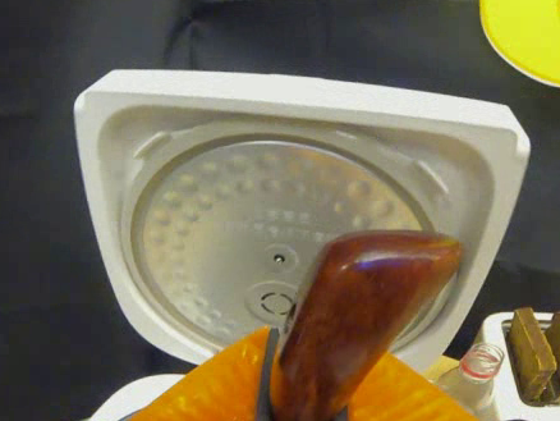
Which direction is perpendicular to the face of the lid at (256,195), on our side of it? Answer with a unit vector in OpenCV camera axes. [-0.18, 0.48, -0.86]
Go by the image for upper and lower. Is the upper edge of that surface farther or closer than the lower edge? closer
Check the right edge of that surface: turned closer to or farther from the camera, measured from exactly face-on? closer to the camera
